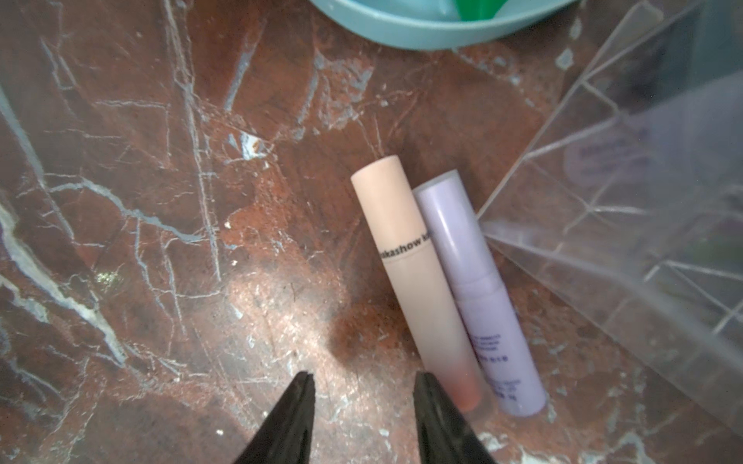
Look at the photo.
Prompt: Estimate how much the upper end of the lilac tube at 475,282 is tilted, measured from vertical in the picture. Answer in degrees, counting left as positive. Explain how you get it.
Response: Ends: upper 433,179; lower 530,415
Result: 22

